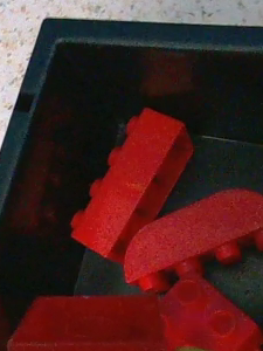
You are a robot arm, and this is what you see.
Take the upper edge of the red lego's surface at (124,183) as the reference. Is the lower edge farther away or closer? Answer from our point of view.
closer
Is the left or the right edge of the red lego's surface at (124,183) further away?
left
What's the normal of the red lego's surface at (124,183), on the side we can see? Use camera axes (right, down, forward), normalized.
(-0.27, -0.29, -0.92)
